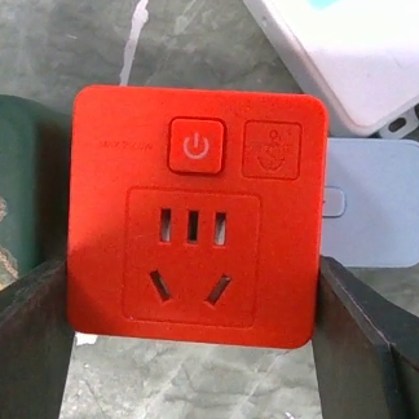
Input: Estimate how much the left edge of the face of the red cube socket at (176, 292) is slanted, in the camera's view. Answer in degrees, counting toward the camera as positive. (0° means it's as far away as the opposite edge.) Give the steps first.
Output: Normal (right, down, forward): [-0.07, 0.08, -0.99]
Result: -7
